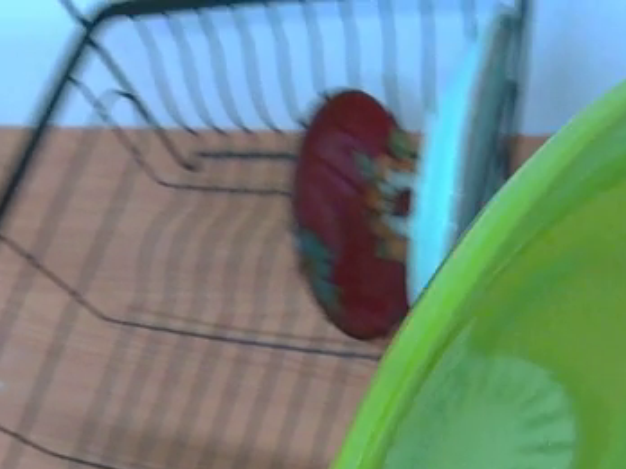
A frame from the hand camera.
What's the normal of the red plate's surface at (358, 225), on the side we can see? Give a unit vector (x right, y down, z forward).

[0.75, -0.20, -0.63]

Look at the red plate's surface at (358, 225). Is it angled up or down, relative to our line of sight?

up

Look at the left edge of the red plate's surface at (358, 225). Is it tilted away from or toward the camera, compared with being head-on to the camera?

toward

